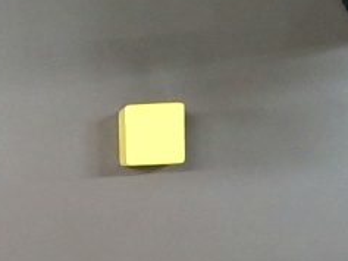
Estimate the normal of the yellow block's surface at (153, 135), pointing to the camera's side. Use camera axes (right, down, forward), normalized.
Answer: (0.21, -0.10, -0.97)
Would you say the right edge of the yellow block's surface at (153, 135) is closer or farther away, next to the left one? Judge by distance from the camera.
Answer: farther away
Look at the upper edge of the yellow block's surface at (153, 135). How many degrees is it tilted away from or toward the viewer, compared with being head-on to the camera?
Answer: away by 5 degrees
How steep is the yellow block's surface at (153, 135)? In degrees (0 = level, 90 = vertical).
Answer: 2 degrees
